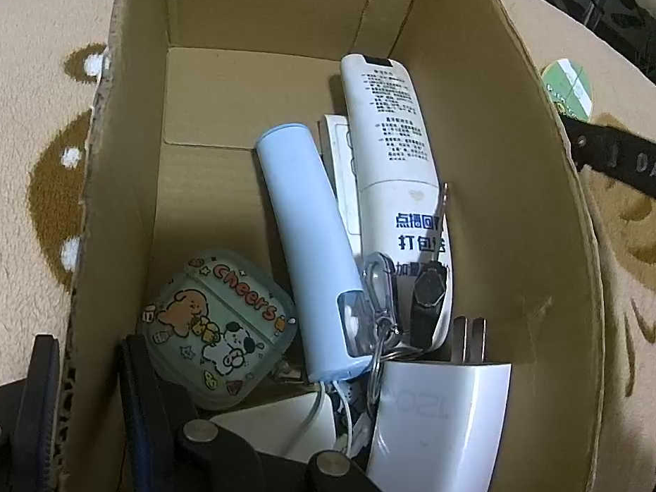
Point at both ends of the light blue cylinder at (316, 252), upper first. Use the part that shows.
(283, 124) and (336, 382)
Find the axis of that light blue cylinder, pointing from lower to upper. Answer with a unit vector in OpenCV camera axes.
[-0.21, -0.89, 0.41]
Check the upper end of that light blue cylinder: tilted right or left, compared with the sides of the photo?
Left.
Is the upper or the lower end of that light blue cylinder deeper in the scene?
Upper.
